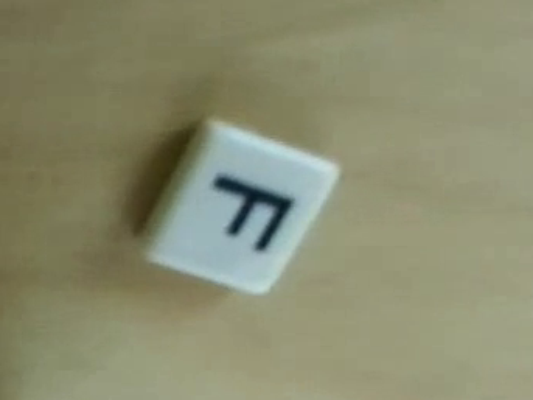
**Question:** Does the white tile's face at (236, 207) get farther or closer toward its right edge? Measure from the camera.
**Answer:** Farther

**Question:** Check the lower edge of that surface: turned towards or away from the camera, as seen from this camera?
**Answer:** Away

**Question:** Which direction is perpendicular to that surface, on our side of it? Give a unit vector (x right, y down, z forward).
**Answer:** (0.34, 0.37, -0.87)

